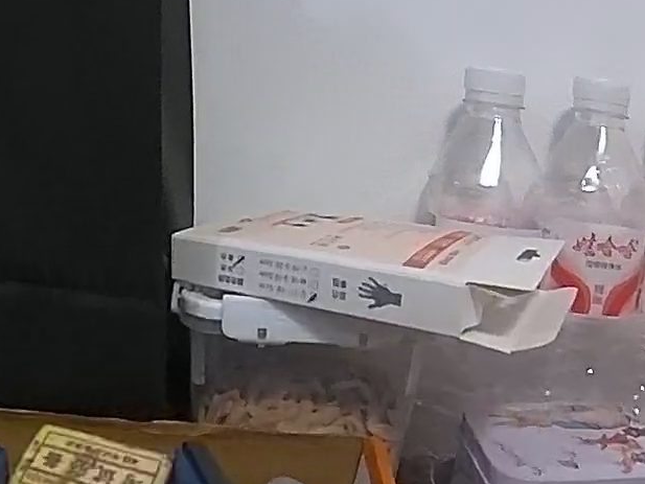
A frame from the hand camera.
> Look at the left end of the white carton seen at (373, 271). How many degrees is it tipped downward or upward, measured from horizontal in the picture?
9° upward.
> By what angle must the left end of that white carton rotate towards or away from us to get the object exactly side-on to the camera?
Turn it 16° towards us.
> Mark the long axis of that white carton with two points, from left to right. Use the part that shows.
(172, 240) and (571, 304)
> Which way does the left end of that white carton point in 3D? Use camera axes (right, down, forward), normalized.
(-0.94, -0.13, 0.32)
